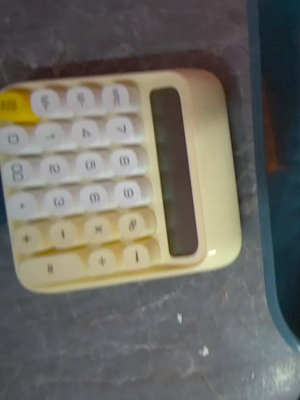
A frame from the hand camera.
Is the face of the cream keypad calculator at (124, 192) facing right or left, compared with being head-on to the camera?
left
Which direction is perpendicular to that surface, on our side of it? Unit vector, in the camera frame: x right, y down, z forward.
x=-0.54, y=0.09, z=-0.83
